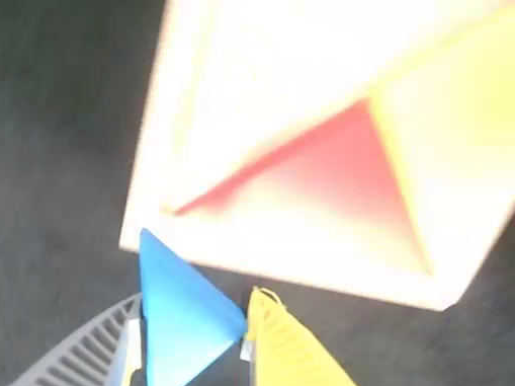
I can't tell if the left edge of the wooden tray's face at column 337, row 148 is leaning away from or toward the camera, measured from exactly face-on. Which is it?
Toward
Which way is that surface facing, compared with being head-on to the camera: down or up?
Down
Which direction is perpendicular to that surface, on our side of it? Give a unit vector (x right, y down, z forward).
x=0.16, y=0.35, z=-0.92
